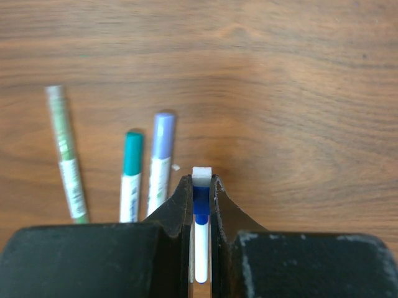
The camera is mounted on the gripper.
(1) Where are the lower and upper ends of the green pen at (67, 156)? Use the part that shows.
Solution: (80, 224) and (54, 85)
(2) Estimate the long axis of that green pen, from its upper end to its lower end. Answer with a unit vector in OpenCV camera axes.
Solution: (0.05, 0.97, 0.25)
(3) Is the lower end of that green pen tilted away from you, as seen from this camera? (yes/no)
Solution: Yes
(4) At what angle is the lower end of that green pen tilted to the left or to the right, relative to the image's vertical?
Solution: 11 deg to the right
